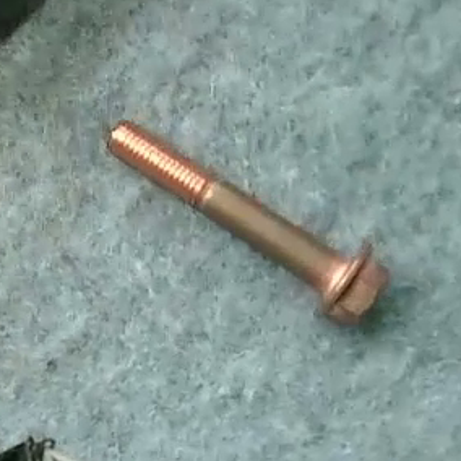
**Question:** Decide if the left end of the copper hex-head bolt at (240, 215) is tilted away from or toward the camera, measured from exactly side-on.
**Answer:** Away.

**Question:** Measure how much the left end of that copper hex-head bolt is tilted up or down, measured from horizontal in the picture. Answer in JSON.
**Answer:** {"direction": "up", "degrees": 33}

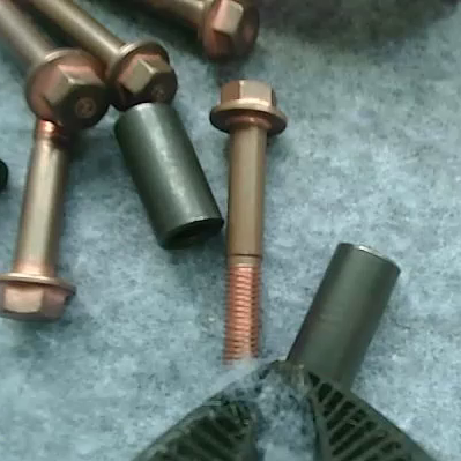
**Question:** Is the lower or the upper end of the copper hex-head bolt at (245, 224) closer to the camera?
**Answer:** Lower.

